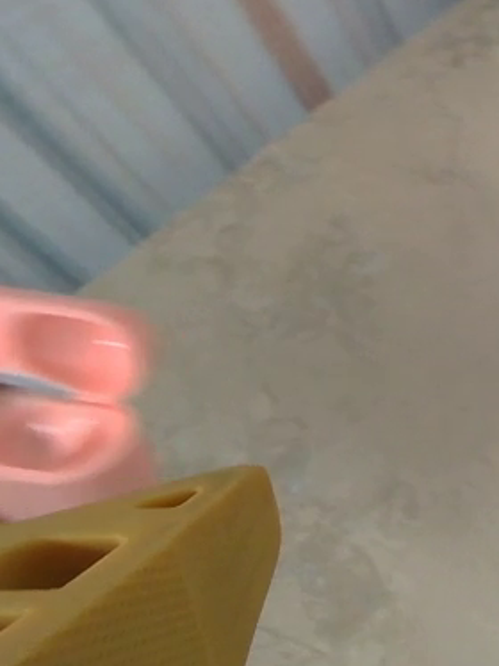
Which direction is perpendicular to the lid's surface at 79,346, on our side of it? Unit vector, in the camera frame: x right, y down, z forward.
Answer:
[-0.38, 0.23, -0.89]
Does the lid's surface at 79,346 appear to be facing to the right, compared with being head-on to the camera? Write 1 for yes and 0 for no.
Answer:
0
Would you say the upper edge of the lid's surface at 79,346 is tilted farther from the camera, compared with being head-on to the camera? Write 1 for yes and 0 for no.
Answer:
0
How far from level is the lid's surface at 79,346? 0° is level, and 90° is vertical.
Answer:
50 deg
